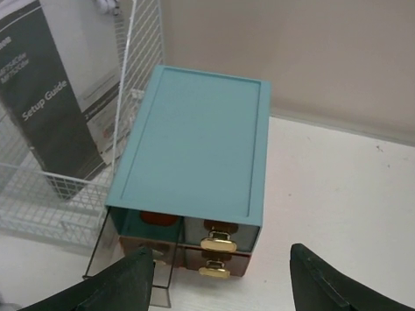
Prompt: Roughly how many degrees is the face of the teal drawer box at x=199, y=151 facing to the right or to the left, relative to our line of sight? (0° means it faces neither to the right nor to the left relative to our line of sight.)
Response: 1 degree to the right

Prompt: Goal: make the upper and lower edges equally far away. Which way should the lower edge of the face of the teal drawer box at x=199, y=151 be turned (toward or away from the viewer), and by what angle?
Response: Turn it 41 degrees away from the viewer

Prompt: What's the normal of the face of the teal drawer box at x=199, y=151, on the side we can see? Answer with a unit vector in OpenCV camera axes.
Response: (0.03, -0.64, -0.76)

